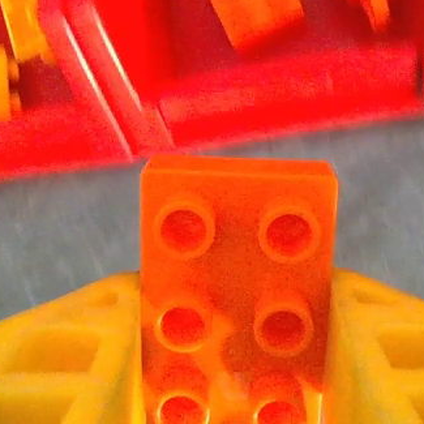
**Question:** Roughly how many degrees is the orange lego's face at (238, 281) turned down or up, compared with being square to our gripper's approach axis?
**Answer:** 19° up

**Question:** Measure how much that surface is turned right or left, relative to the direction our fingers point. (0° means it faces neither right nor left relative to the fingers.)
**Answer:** 1° right

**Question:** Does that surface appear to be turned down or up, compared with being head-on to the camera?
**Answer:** Down

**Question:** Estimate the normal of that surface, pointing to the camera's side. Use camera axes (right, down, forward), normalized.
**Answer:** [-0.04, 0.33, -0.94]

